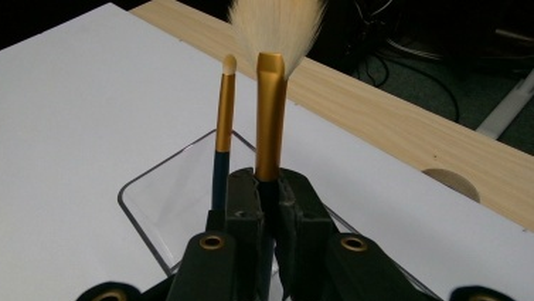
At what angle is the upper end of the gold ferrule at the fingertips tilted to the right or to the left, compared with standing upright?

5° to the right

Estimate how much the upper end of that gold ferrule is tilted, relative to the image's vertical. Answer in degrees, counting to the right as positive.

3

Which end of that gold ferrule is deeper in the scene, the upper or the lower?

The lower end

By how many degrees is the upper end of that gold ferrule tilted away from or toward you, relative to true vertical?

30° away from me

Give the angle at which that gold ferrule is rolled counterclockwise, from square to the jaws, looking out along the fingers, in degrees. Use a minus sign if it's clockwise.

0

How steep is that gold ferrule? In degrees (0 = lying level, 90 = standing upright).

60°

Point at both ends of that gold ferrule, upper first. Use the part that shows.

column 274, row 53 and column 267, row 181

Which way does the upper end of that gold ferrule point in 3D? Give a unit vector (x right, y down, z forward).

(0.05, -0.95, -0.31)

